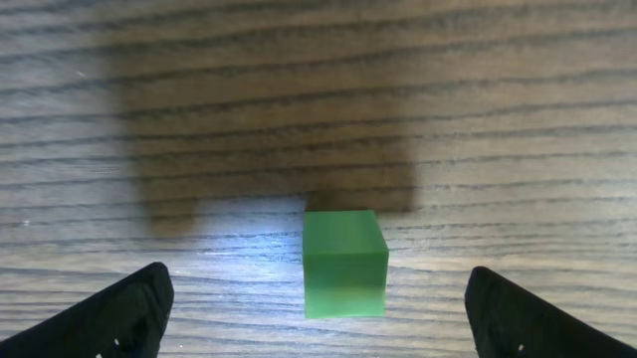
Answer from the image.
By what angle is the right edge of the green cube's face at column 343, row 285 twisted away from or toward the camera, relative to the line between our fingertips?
3 deg away from the camera
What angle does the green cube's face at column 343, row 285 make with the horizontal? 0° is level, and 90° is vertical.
5 deg
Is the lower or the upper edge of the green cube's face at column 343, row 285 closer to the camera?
the upper edge
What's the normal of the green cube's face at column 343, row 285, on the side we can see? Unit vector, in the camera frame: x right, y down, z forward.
x=0.04, y=0.27, z=-0.96
